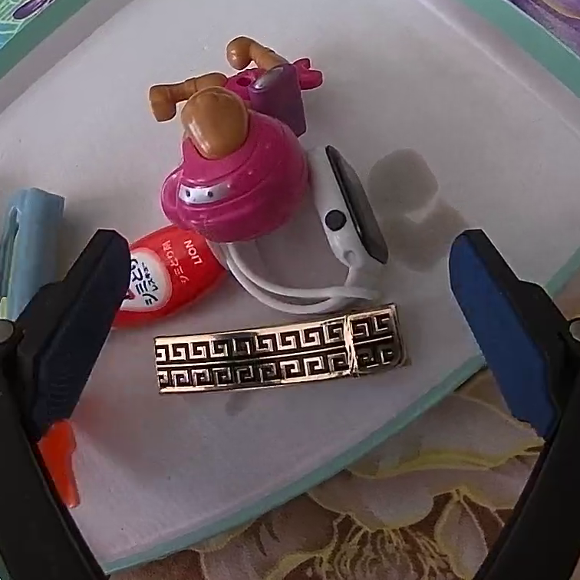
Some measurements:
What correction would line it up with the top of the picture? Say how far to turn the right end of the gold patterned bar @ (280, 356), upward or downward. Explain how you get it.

Ends: right (402, 334); left (156, 366)
Result: Turn it 7 deg downward

